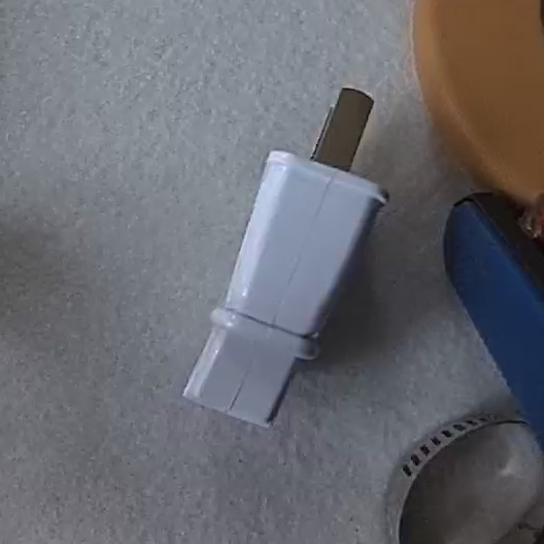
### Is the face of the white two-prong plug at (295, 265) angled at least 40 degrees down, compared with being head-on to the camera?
no

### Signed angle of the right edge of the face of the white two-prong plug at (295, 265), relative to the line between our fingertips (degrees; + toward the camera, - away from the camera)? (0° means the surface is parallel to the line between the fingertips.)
14

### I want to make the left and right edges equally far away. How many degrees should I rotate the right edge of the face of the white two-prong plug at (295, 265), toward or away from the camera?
turn it 3 degrees away from the camera

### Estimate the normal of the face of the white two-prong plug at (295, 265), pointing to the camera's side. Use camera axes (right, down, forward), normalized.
(-0.09, 0.44, -0.89)

